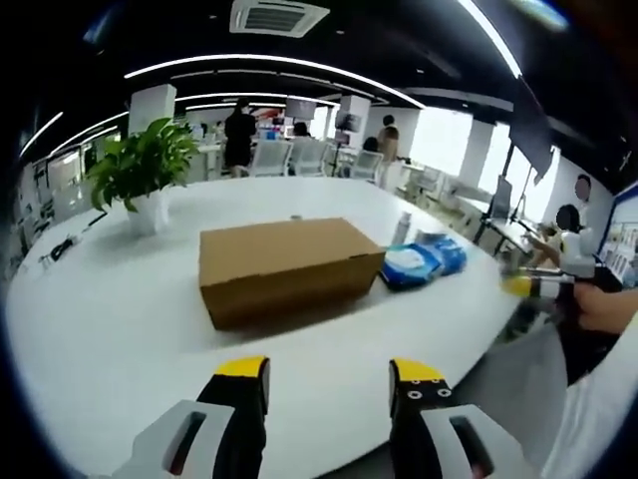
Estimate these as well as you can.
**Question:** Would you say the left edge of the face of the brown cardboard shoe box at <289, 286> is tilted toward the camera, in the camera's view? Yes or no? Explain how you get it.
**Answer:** Normal (right, down, forward): (0.43, 0.50, -0.75)
Result: yes

